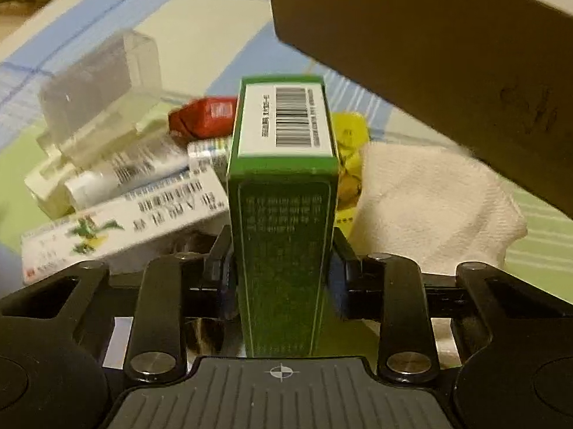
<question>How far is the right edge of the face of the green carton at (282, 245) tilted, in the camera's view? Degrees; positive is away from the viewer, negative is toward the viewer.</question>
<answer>-2</answer>
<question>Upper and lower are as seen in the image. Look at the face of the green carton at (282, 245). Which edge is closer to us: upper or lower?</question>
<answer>Upper</answer>
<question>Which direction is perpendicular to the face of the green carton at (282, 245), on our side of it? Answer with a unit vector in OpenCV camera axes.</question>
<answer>[-0.02, 0.59, -0.80]</answer>
